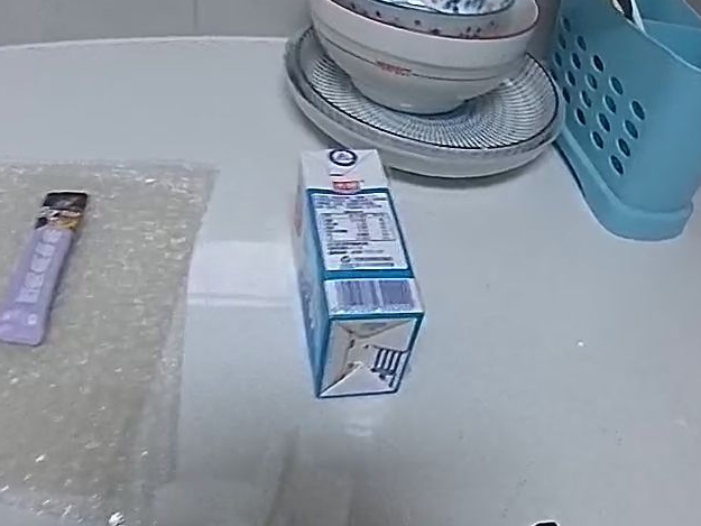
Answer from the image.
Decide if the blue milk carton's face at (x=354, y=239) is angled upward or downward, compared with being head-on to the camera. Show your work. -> Normal (right, down, forward): [0.14, -0.67, -0.73]
Result: up
